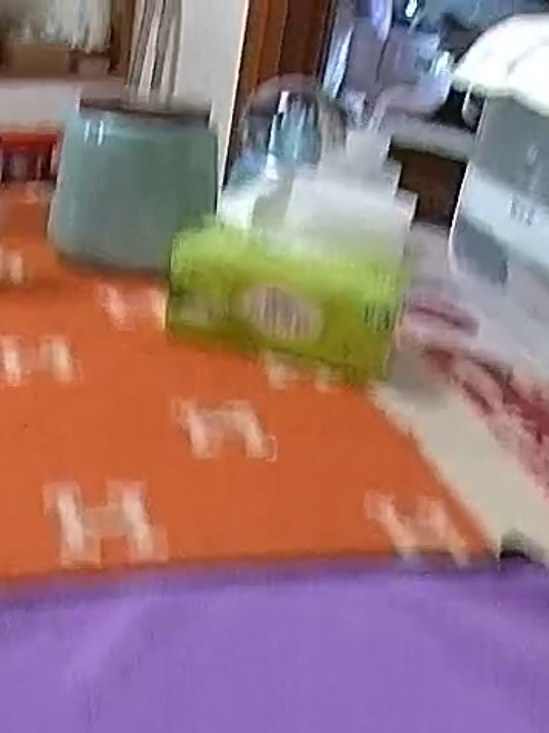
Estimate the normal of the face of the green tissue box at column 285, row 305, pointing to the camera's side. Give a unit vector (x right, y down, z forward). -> x=-0.18, y=0.34, z=-0.92
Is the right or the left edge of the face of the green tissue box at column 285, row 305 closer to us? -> Right.
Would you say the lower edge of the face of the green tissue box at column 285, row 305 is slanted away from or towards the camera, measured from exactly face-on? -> Away.
